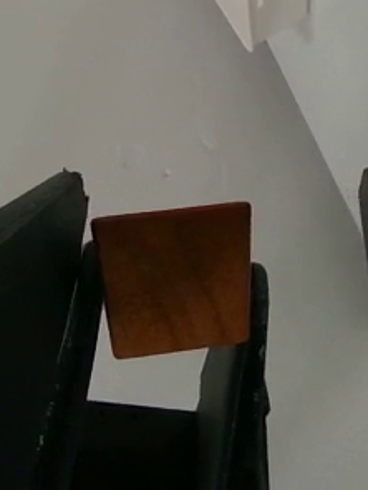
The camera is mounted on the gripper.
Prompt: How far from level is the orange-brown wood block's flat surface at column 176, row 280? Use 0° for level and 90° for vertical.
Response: 76 degrees

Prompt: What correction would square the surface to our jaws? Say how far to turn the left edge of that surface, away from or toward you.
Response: turn it 8 degrees away from me

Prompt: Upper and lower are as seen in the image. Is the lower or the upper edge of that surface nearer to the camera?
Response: upper

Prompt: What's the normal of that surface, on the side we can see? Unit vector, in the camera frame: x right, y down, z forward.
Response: [0.08, 0.71, -0.70]

